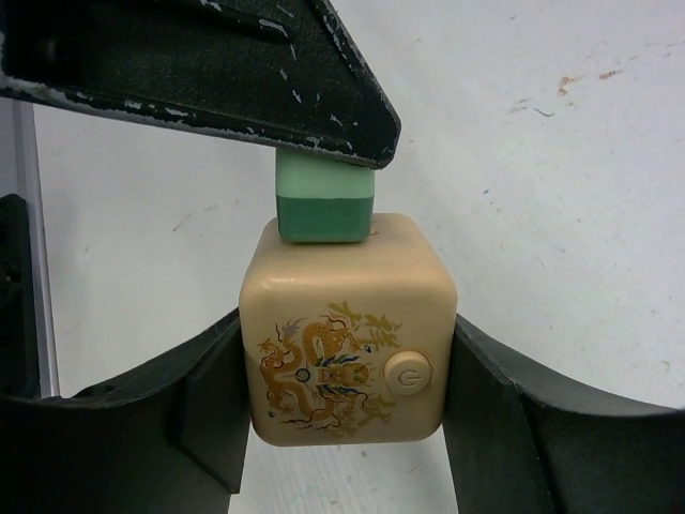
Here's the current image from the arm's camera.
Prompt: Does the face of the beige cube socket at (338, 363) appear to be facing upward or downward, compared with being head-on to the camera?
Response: Downward.

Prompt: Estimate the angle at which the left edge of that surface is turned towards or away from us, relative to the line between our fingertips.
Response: 4° towards us.

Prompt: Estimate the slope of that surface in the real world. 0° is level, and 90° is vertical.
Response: 44°.

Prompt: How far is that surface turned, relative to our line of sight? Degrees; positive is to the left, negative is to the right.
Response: -2

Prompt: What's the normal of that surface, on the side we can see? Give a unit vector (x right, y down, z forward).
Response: [0.04, 0.28, -0.96]

